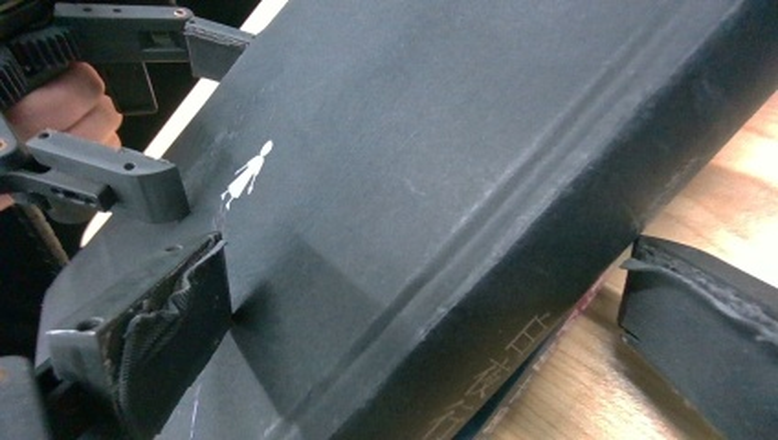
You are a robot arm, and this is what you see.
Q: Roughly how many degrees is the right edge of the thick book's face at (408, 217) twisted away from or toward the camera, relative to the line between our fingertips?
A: 32° toward.
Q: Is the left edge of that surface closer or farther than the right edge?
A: Farther.
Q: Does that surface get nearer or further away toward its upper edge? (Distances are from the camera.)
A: Further away.
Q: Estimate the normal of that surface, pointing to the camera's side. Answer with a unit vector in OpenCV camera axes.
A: (-0.52, -0.40, -0.75)
